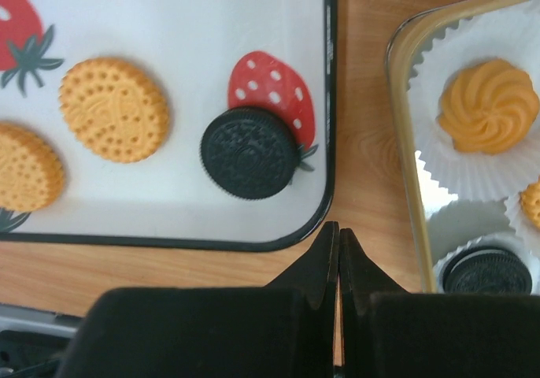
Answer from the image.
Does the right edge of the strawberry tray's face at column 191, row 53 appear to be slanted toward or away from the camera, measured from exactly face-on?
toward the camera
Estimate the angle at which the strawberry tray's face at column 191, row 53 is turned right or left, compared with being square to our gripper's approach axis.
left by 3°
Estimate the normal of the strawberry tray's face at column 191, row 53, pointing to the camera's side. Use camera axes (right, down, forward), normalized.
x=-0.24, y=0.40, z=-0.88
